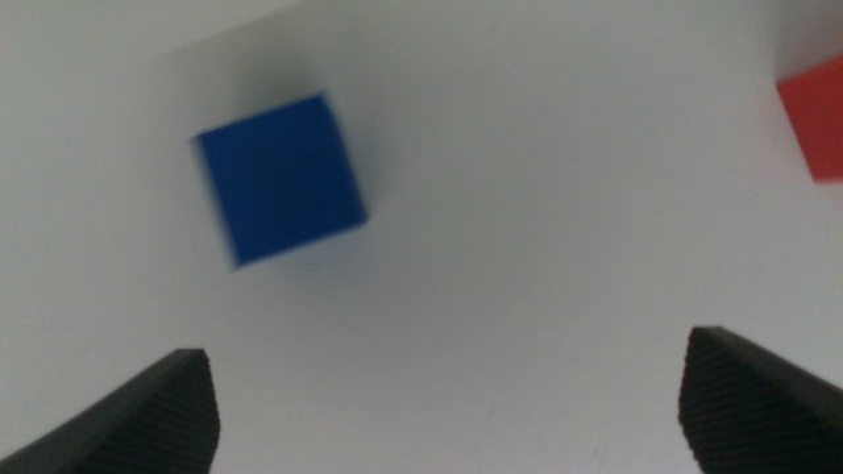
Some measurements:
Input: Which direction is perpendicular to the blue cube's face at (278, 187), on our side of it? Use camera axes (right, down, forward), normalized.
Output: (0.07, 0.06, -1.00)
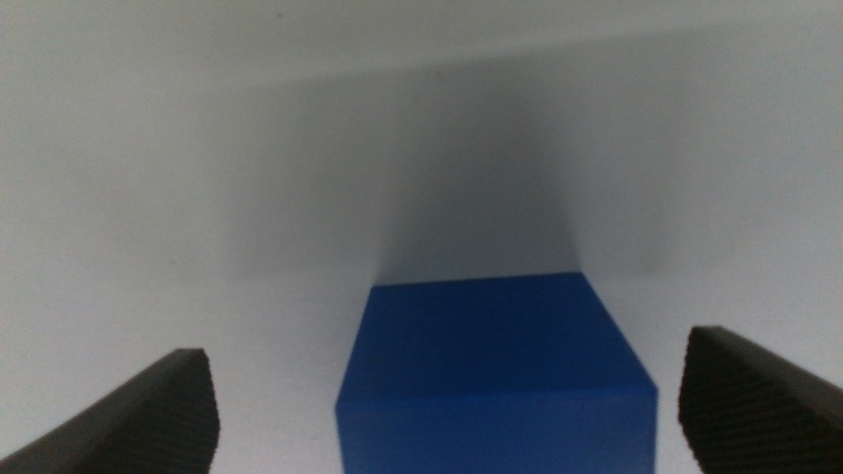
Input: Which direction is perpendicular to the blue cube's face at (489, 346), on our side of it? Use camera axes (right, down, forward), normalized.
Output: (-0.06, -0.94, -0.33)
